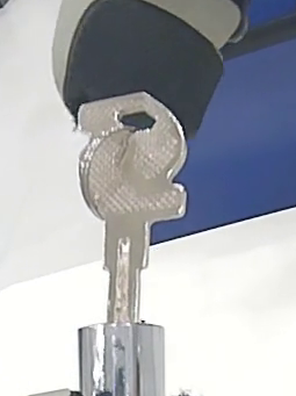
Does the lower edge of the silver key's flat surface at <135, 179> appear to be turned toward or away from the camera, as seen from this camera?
Toward.
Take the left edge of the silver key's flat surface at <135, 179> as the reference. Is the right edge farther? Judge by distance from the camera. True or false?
True.
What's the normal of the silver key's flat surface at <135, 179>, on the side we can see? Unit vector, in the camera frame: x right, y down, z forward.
[0.19, -0.20, -0.96]
